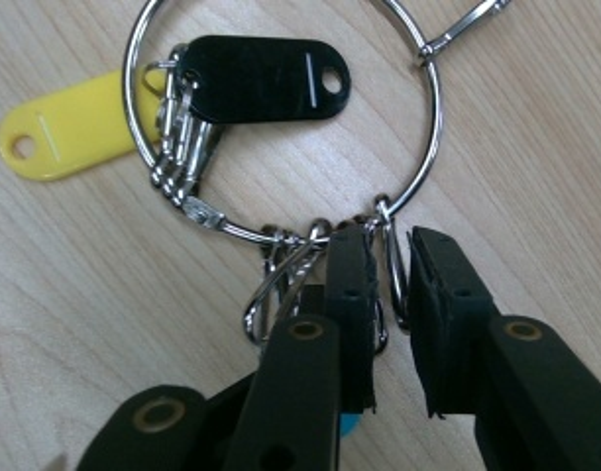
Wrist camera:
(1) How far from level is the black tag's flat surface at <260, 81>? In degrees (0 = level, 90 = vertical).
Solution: 14 degrees
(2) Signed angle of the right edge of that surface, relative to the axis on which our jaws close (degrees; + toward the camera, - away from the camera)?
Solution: -21
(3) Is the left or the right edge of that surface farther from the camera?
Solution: right
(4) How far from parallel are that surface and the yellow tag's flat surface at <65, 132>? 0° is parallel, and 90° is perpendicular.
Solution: 16 degrees
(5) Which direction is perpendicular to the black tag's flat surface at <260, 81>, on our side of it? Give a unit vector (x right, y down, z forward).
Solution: [0.25, 0.04, -0.97]
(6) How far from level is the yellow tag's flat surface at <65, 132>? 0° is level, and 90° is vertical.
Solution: 2 degrees
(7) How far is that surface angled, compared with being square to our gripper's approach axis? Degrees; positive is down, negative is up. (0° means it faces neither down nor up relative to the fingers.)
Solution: -21
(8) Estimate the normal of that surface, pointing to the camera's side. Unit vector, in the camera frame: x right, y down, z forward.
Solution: [-0.01, -0.05, -1.00]
